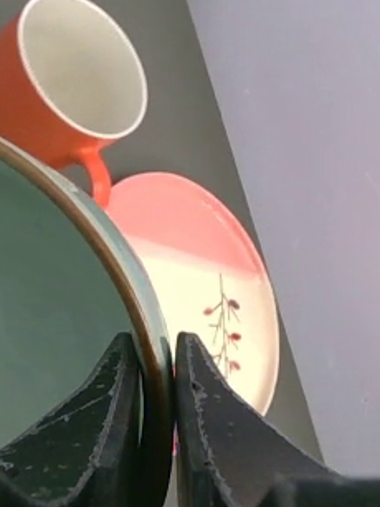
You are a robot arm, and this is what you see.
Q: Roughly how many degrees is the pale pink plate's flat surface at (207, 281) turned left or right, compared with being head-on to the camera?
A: 48° right
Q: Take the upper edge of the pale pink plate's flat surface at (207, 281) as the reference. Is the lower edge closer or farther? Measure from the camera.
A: closer
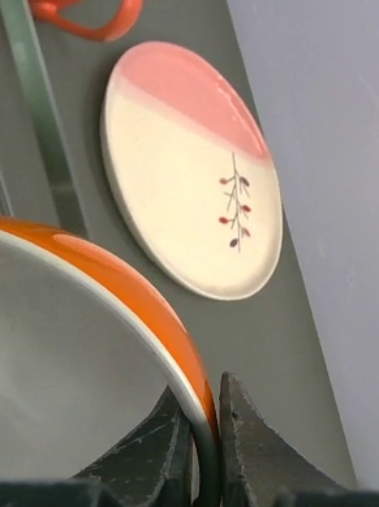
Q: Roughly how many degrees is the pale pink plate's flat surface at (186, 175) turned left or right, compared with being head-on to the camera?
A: 50° right
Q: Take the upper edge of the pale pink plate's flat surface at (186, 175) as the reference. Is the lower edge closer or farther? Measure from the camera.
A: closer
